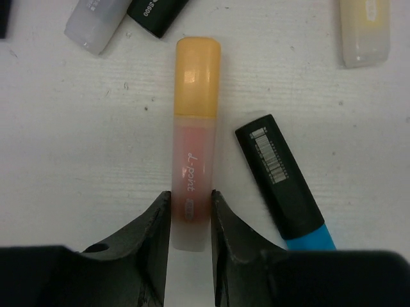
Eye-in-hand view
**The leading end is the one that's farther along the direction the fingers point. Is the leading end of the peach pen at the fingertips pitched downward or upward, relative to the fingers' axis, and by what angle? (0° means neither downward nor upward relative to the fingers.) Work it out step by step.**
Ends: upper (196,36); lower (188,250)
Axis, lower to upper (right, down, forward): x=0.04, y=-0.99, z=-0.14
Fingers: x=0.00, y=-0.74, z=0.67
Result: 50 deg upward

